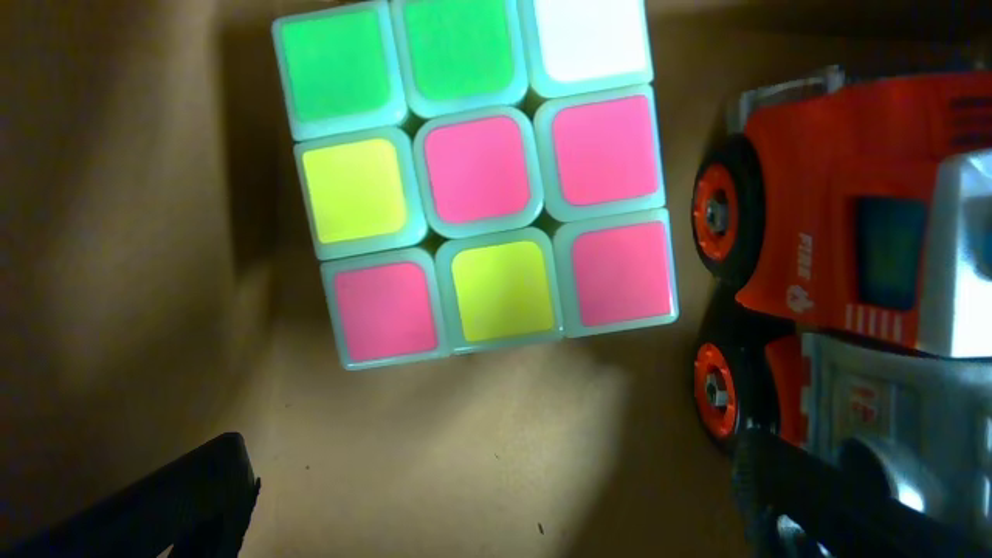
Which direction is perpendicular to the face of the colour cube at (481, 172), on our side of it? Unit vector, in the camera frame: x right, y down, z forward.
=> (-0.02, 0.16, -0.99)
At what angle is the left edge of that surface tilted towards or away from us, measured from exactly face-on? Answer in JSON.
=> {"direction": "away", "degrees": 3}
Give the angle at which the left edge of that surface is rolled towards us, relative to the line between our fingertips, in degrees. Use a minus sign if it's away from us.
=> -1
